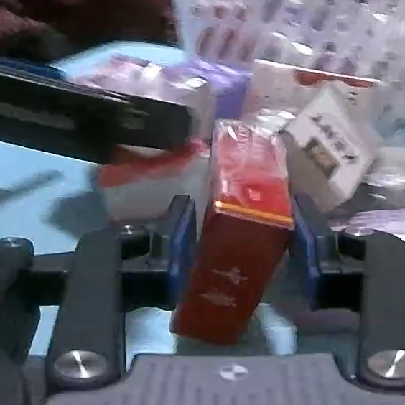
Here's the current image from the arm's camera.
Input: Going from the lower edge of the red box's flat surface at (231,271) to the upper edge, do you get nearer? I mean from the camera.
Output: Yep
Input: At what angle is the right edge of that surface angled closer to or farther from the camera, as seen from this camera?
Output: Closer by 4 degrees
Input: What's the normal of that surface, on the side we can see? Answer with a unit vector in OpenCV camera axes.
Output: (-0.10, 0.58, -0.81)
